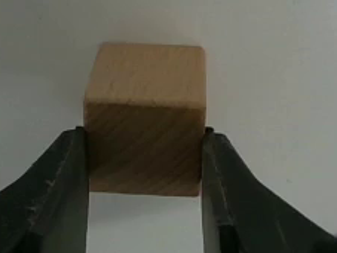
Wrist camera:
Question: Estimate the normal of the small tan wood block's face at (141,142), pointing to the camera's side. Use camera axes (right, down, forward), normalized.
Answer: (-0.02, 0.57, -0.82)

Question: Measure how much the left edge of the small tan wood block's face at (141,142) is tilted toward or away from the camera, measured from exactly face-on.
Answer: 4 degrees away

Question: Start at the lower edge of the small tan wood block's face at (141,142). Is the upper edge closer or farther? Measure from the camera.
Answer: closer

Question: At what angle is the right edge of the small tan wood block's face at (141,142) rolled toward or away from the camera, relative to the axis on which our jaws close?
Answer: 1 degree toward

